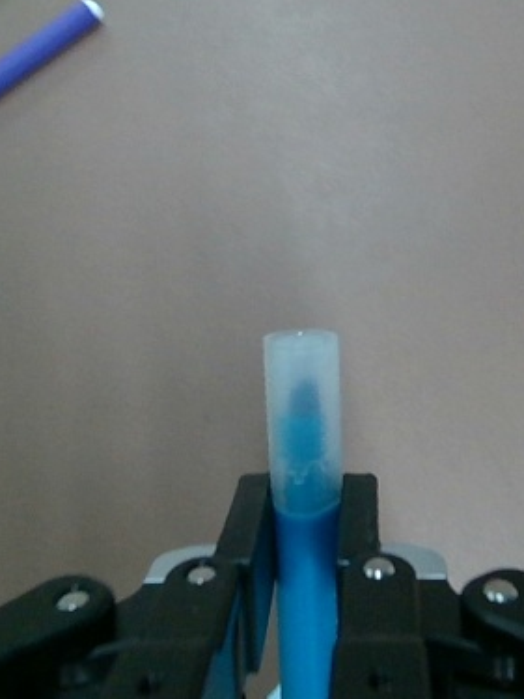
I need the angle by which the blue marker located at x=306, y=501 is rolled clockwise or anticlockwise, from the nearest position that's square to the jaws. 0 degrees
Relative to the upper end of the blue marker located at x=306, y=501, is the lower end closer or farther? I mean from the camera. farther
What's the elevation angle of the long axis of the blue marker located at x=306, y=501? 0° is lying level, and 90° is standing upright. 24 degrees
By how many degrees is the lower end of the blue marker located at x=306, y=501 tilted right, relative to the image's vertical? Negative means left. 1
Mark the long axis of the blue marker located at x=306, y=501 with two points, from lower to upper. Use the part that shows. x=309, y=698 and x=304, y=331
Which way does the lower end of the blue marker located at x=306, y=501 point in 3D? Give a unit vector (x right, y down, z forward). (0.02, 1.00, 0.09)
